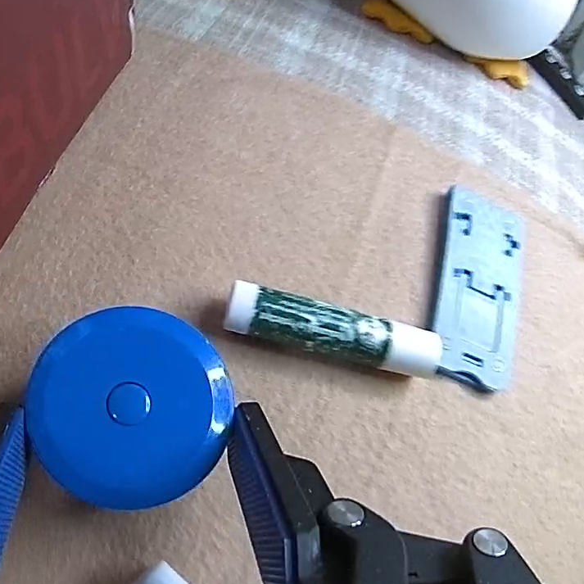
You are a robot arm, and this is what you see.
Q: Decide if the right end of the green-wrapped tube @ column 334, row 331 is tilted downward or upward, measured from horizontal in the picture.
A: down
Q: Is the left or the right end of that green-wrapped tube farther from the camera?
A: right
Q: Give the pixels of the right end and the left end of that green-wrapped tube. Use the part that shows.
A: column 439, row 362 and column 228, row 301
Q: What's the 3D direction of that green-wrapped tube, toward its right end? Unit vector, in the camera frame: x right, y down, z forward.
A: [0.95, 0.27, 0.17]
